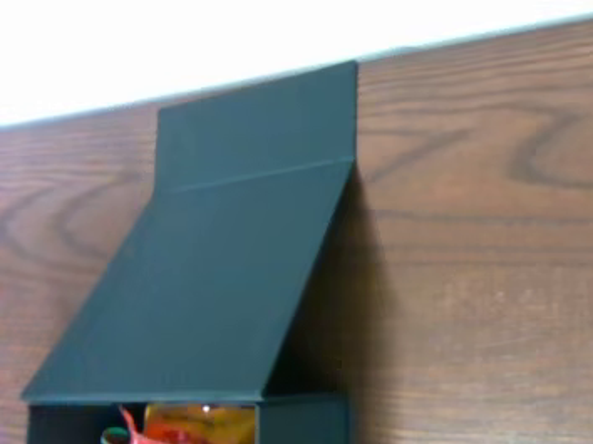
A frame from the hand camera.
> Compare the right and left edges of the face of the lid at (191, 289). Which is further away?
The left edge
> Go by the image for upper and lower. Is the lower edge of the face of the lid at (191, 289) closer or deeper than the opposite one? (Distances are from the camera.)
Closer
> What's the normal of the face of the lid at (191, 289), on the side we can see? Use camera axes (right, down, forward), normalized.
[-0.57, -0.62, -0.54]
